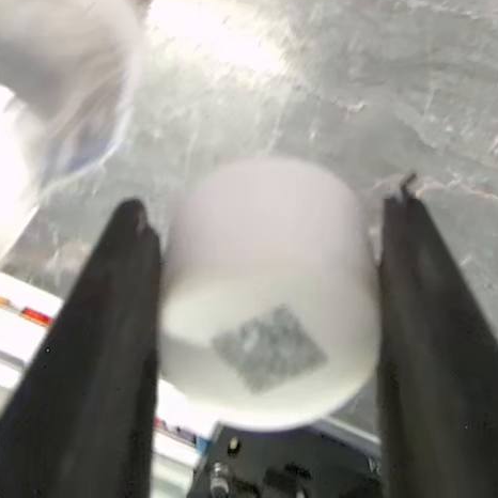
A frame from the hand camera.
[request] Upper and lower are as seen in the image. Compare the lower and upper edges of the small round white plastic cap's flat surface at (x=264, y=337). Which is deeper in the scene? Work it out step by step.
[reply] Normal (right, down, forward): [-0.06, 0.73, -0.68]
Result: The lower edge.
